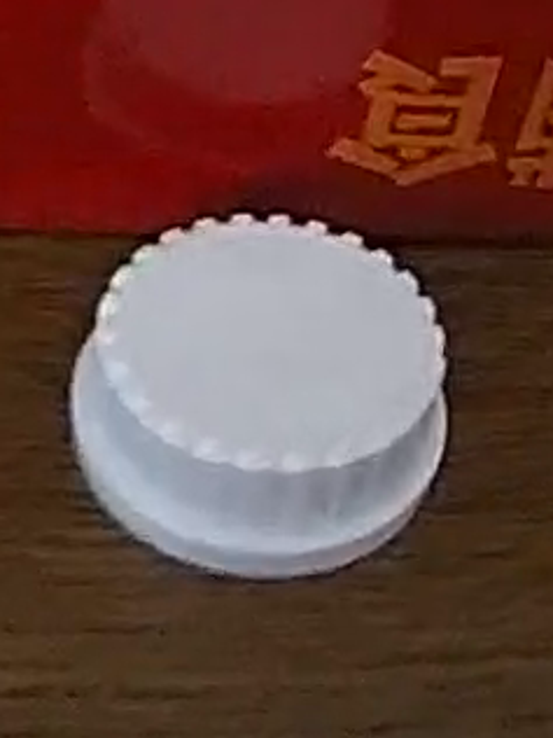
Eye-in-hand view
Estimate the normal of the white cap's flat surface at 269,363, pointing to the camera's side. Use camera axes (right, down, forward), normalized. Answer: (0.13, -0.62, -0.77)
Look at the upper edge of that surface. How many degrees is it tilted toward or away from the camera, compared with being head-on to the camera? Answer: 39° away from the camera
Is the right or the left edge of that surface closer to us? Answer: the left edge
